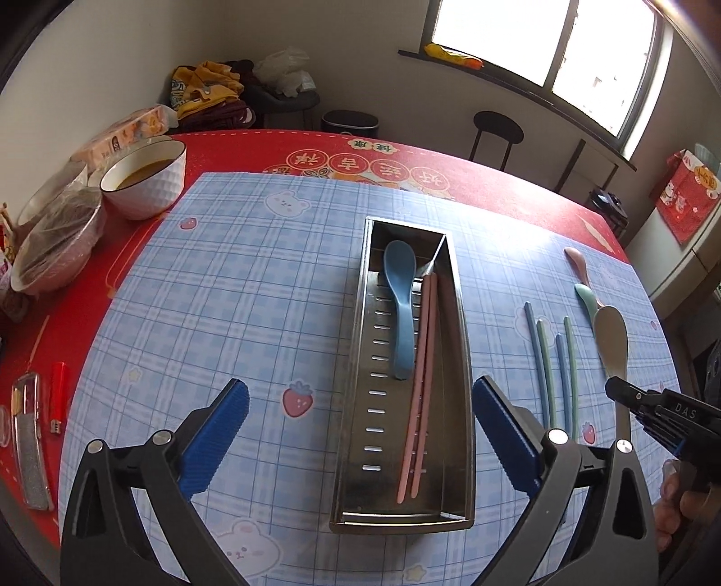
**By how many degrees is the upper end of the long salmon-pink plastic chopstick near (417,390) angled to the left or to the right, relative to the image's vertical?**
7 degrees right

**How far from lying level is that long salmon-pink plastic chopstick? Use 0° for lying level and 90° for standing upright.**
1 degree

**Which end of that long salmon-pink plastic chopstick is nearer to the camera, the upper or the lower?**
lower

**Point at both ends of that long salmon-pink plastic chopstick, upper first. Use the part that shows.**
(426,274) and (399,503)

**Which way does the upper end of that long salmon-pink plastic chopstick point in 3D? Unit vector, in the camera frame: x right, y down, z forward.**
x=0.19, y=-0.78, z=0.60

